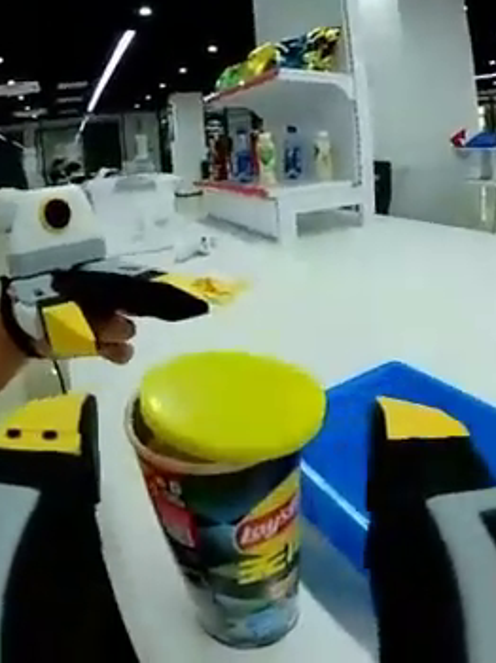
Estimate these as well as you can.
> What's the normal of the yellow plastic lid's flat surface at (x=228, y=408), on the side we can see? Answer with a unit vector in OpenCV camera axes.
(0.05, -0.85, -0.53)
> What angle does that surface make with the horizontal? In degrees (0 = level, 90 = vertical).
9°
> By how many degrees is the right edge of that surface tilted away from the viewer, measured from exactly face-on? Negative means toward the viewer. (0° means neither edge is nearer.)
2
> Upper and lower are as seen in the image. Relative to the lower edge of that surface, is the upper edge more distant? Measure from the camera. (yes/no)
yes
